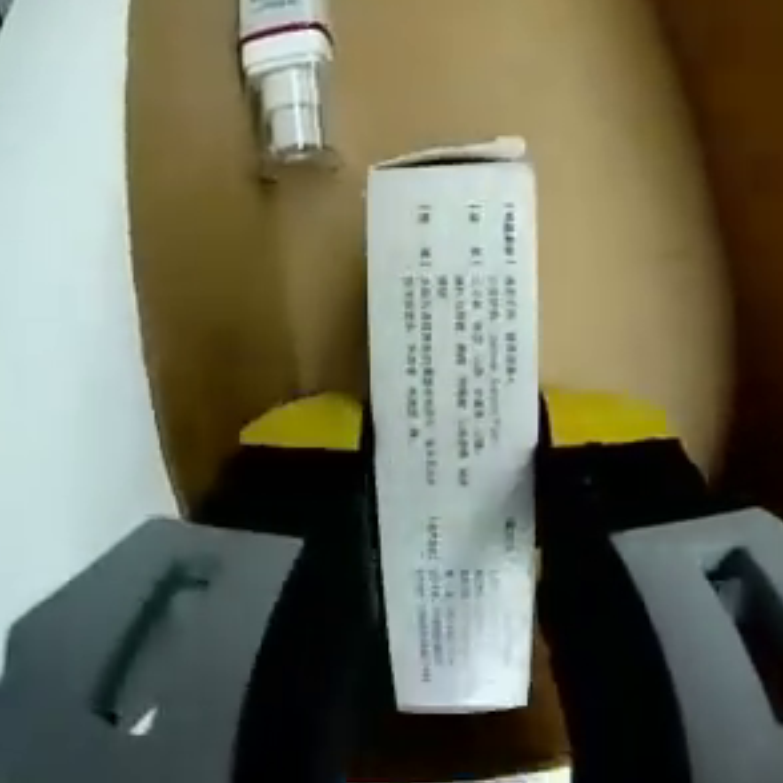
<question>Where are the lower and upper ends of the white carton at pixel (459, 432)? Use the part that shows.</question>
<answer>(476, 713) and (443, 142)</answer>
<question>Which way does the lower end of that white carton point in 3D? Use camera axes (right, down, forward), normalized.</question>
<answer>(0.05, 0.98, 0.21)</answer>
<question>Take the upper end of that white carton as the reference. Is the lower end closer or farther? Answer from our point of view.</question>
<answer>farther</answer>
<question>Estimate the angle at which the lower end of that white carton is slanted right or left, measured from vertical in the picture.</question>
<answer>right by 3 degrees</answer>
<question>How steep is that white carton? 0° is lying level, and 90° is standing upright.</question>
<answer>2 degrees</answer>
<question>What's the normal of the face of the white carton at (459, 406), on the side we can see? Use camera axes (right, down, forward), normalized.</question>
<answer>(-0.07, 0.21, -0.98)</answer>
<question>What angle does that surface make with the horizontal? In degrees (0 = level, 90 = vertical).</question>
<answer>4 degrees</answer>
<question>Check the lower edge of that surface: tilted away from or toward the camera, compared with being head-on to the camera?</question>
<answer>away from the camera</answer>
